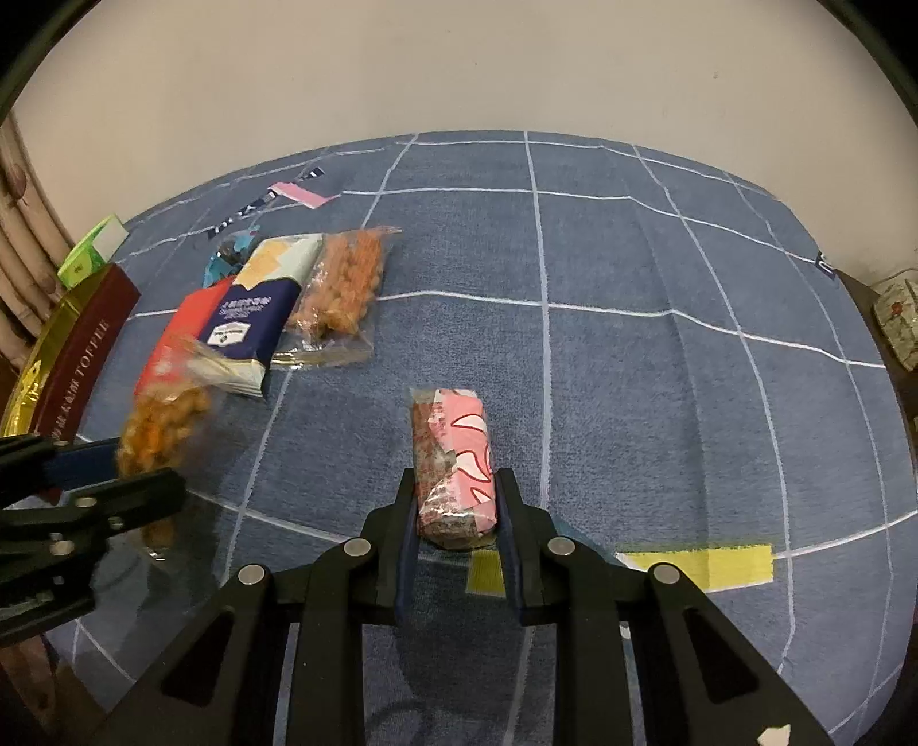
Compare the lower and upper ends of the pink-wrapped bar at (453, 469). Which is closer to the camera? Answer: the lower end
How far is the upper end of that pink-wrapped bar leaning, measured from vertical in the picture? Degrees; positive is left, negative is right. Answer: 6
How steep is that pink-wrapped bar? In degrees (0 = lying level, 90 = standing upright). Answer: 1°
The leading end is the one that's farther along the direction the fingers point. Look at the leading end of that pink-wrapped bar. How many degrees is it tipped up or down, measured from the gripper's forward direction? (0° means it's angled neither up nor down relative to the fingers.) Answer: 43° up
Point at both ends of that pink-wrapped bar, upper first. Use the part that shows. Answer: (445, 386) and (462, 551)
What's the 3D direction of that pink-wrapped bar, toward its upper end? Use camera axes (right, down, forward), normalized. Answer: [-0.10, -0.82, 0.57]
